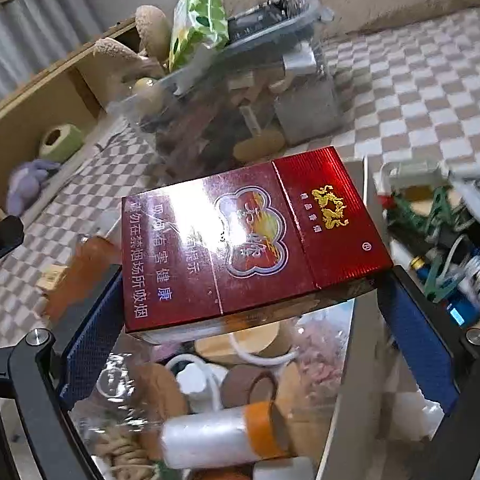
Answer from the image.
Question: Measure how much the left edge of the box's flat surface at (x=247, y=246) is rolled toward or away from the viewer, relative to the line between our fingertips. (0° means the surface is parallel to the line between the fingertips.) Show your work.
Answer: Normal (right, down, forward): (-0.11, -0.47, -0.87)
Line between the fingertips: (1.00, 0.01, -0.05)
Result: away by 4°

